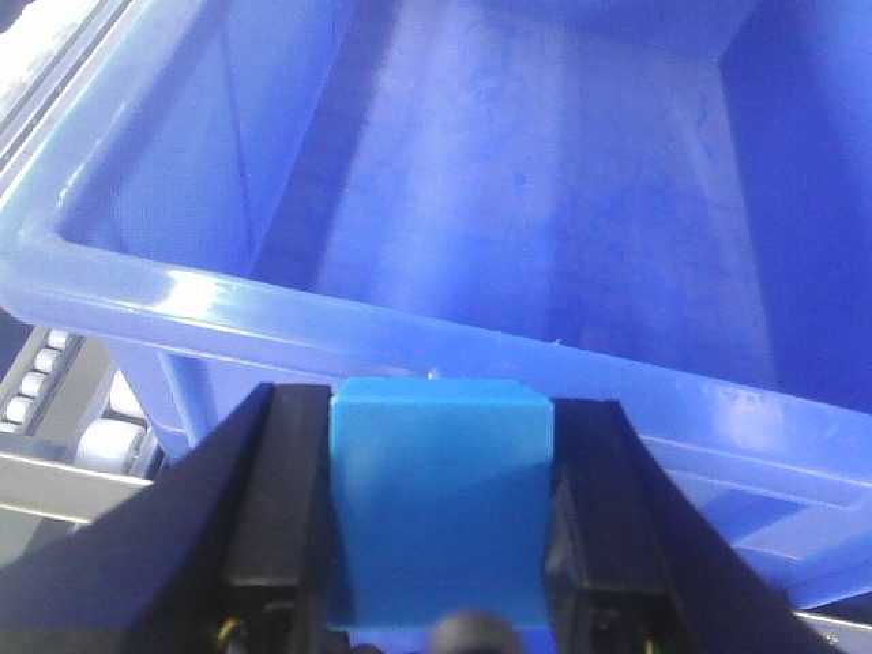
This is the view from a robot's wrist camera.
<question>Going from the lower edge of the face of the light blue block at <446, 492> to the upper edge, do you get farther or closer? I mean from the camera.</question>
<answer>Closer</answer>
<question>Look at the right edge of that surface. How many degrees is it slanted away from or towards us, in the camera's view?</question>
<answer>0°</answer>
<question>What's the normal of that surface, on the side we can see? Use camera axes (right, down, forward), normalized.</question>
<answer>x=-0.01, y=0.19, z=-0.98</answer>
